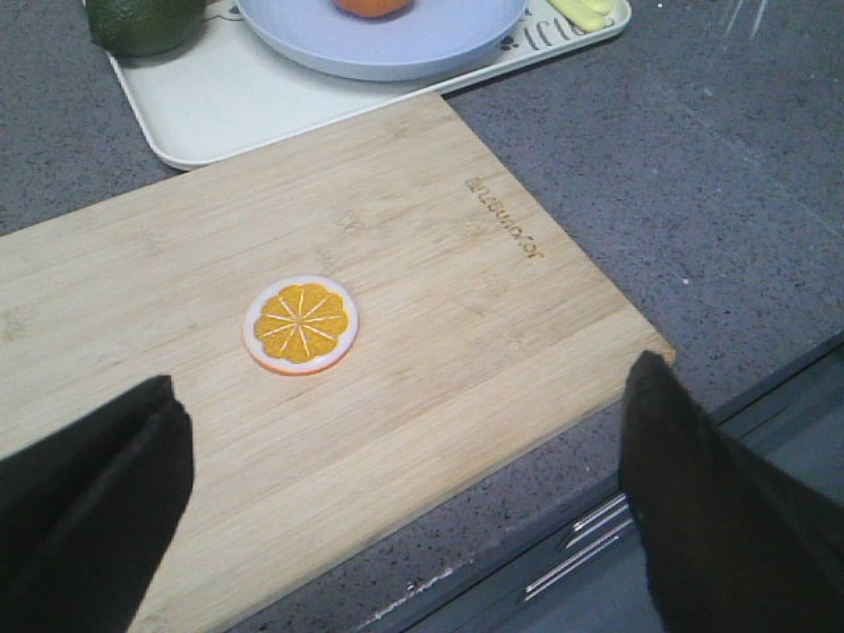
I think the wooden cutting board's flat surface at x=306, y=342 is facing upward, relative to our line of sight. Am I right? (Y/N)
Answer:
Y
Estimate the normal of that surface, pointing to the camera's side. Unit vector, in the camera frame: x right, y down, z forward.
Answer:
[0.04, -0.55, -0.84]
